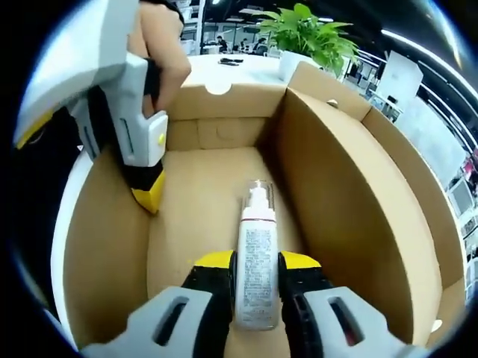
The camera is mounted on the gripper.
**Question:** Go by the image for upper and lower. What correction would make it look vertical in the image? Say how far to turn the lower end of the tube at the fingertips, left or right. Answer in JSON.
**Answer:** {"turn": "right", "degrees": 2}

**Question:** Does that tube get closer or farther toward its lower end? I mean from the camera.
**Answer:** Closer.

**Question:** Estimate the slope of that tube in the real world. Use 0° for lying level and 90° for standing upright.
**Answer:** 5°.

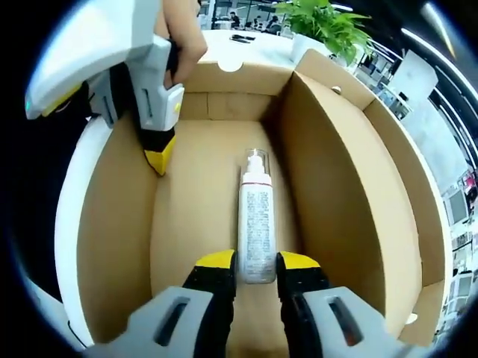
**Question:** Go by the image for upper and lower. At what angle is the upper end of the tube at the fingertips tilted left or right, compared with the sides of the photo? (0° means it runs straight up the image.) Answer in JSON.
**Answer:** {"direction": "left", "degrees": 1}

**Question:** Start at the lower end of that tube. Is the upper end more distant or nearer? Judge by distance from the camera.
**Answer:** More distant.

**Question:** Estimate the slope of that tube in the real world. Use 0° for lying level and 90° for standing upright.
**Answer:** 1°.

